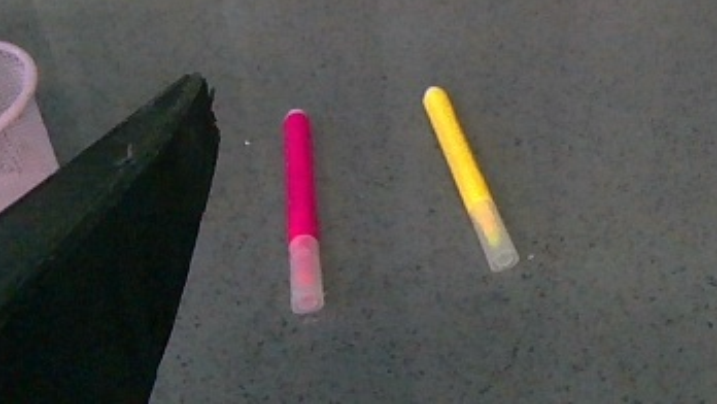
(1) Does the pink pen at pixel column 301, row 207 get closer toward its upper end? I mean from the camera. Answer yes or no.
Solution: No.
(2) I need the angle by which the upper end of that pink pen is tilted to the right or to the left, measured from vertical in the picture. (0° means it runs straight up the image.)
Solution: To the left by 3°.
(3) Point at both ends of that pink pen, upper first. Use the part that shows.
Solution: column 296, row 109 and column 307, row 312
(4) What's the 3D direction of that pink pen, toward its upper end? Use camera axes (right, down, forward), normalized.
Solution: (-0.12, -0.76, 0.64)
